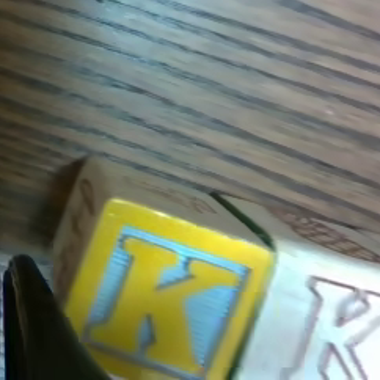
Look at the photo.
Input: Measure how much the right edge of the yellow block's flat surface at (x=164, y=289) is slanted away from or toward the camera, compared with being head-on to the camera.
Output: away by 16°
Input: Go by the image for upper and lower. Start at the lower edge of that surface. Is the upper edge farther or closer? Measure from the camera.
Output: closer
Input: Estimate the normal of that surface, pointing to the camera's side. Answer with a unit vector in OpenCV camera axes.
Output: x=0.31, y=0.23, z=-0.92
